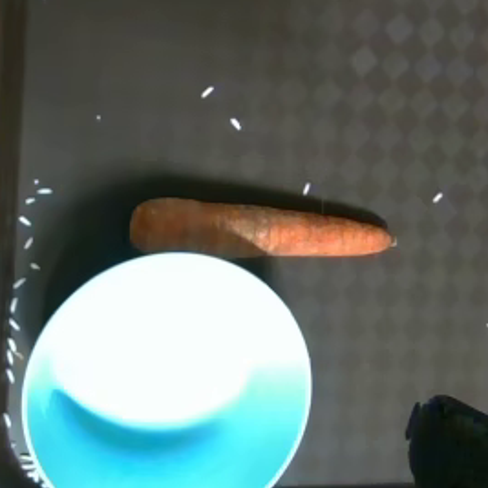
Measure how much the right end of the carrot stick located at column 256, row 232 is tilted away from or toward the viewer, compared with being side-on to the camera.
23° away from the viewer.
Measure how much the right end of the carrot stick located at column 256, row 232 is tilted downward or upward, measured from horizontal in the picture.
4° downward.
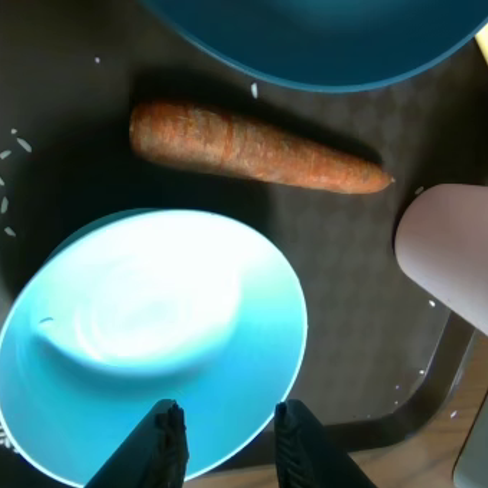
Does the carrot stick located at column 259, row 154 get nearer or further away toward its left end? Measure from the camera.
Nearer.
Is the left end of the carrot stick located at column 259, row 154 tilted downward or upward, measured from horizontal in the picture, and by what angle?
14° upward.
